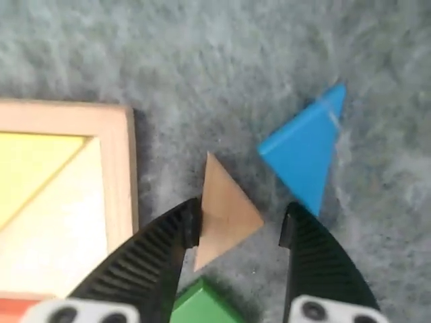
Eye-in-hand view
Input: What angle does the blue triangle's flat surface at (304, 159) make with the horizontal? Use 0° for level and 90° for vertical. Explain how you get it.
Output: Normal (right, down, forward): x=-0.02, y=0.41, z=-0.91
Up: x=-0.03, y=0.33, z=-0.94
Result: 5°
